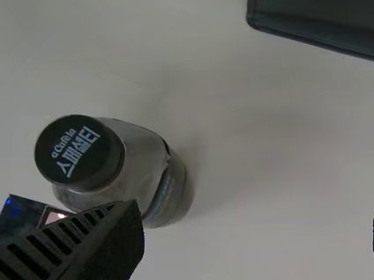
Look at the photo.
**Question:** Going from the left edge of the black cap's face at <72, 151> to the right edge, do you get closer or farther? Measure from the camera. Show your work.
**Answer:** Normal (right, down, forward): (-0.17, -0.28, -0.94)
Result: Closer.

